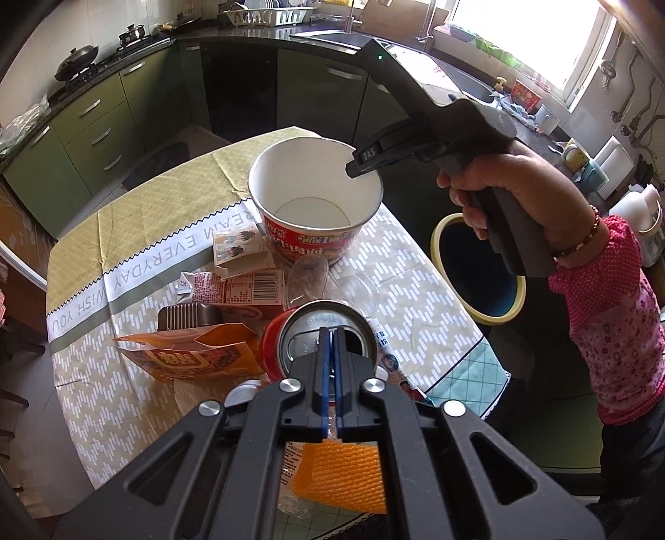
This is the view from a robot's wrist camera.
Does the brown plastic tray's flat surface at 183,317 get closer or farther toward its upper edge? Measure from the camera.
Farther.
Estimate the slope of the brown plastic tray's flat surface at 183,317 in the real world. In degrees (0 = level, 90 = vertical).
3°.
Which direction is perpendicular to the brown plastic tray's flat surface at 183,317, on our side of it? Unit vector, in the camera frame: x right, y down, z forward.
x=0.10, y=-0.49, z=-0.86
